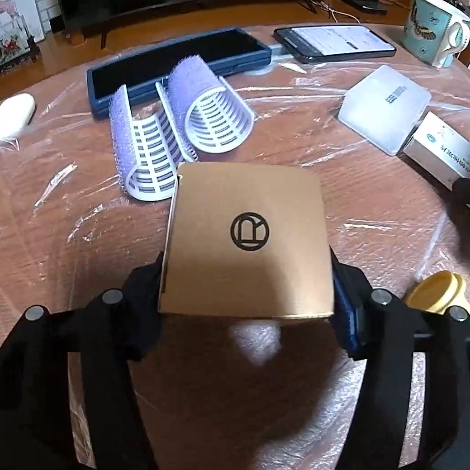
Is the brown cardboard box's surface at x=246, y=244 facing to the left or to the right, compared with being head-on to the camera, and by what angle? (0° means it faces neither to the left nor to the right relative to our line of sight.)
5° to the right
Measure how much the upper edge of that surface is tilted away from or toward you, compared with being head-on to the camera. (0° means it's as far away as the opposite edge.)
16° away from me
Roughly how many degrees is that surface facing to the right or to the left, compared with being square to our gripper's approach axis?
5° to the right
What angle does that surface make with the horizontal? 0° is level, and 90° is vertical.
6°
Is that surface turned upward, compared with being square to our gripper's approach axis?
yes
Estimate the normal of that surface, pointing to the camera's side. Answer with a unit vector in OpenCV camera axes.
x=0.04, y=-0.30, z=-0.95
